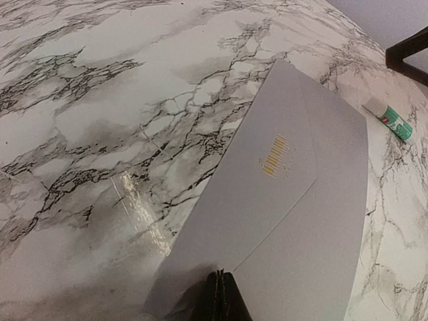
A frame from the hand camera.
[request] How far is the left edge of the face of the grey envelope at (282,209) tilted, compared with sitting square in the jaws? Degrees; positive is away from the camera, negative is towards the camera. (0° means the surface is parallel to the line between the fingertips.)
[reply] -16
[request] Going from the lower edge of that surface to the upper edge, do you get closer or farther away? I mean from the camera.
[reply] Farther away.
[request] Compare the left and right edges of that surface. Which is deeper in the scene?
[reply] Right.
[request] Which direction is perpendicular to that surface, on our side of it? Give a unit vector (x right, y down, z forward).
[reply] [0.23, -0.47, -0.85]
